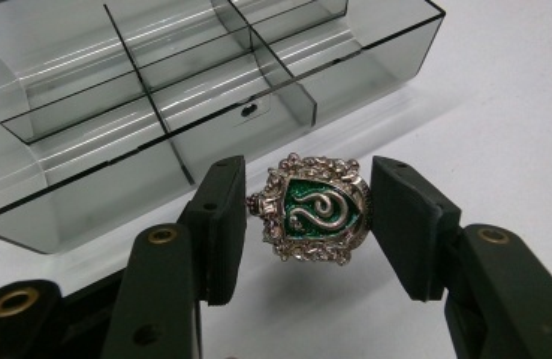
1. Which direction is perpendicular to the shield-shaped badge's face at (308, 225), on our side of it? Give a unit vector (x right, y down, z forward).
x=-0.05, y=-0.10, z=-0.99
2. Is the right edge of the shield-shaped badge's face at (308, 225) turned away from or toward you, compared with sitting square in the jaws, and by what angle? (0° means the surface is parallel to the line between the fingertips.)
Toward by 1°
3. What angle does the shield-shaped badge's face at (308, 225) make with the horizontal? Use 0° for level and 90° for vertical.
22°
